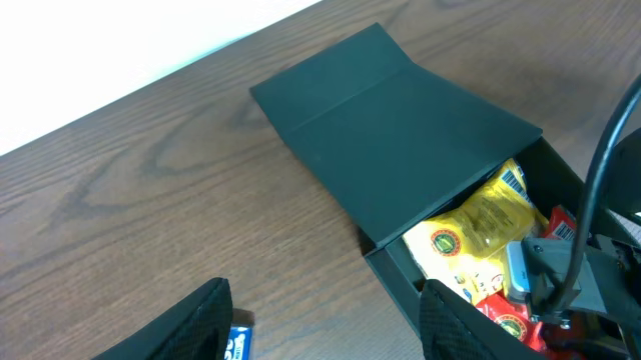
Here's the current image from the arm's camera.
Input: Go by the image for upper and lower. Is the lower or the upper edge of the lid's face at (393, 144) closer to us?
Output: lower
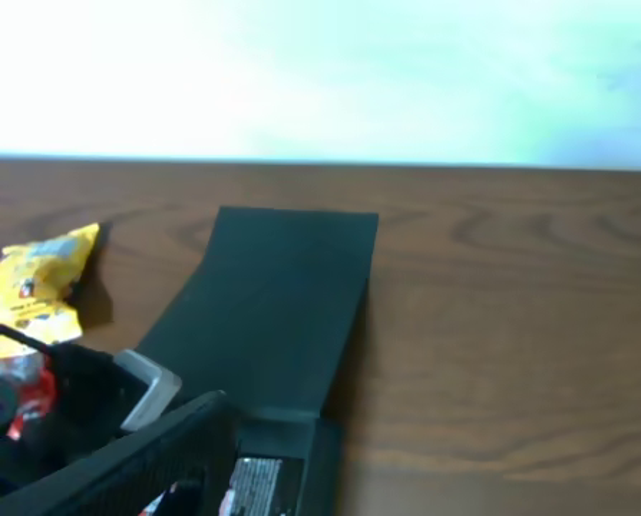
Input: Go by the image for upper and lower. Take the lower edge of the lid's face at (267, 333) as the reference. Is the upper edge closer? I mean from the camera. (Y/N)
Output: N
